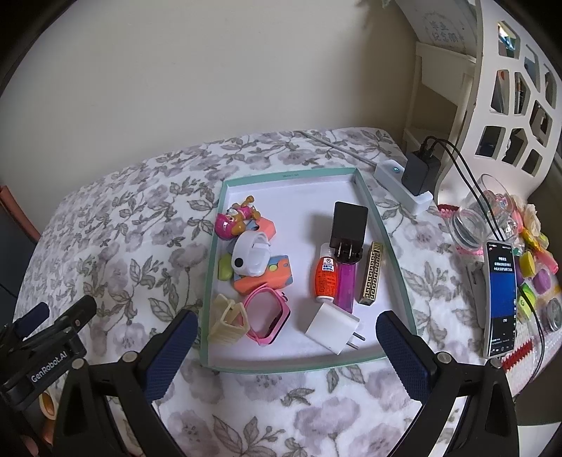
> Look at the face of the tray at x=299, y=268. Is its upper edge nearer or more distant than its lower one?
More distant
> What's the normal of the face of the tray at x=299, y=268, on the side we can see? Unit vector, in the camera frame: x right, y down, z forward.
[-0.11, -0.62, -0.77]
